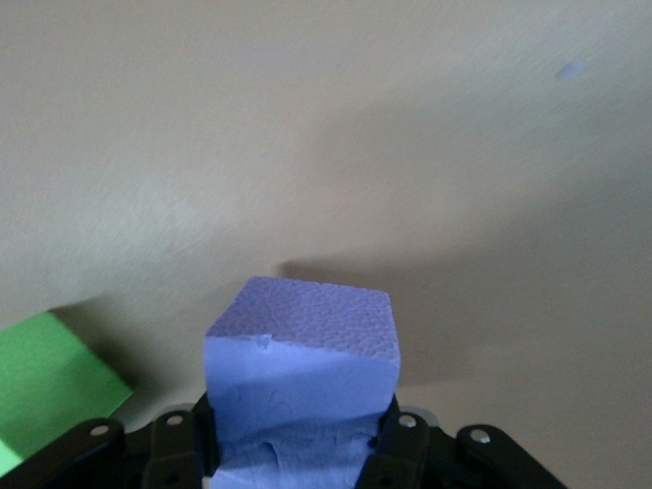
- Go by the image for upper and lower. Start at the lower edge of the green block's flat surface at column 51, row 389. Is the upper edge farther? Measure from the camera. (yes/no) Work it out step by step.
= Normal (right, down, forward): (0.72, -0.66, -0.19)
Result: yes
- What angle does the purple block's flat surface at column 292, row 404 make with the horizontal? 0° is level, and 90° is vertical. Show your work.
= Normal (right, down, forward): (-0.10, 0.25, -0.96)
Up: (-0.06, 0.18, -0.98)
Result: 5°
